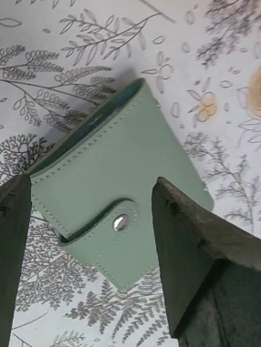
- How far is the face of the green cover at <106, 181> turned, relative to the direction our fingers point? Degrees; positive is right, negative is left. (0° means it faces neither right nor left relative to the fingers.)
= 31
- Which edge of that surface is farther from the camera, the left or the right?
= the right edge
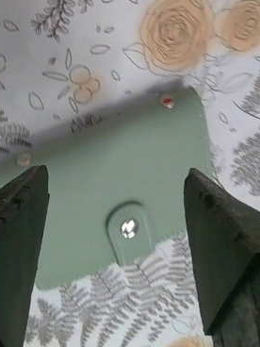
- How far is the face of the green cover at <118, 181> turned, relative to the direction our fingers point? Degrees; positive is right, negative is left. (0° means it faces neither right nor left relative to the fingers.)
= 22
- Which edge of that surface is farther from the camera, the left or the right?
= the right edge
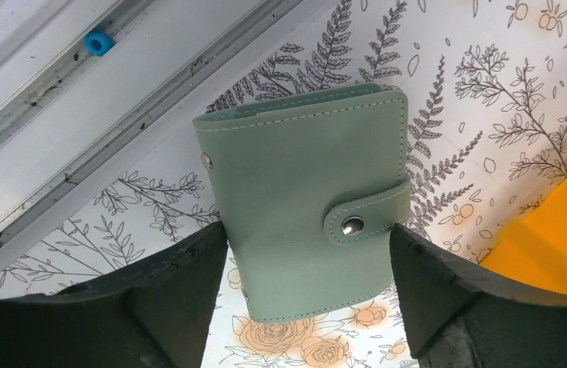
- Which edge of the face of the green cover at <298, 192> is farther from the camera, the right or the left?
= the right edge
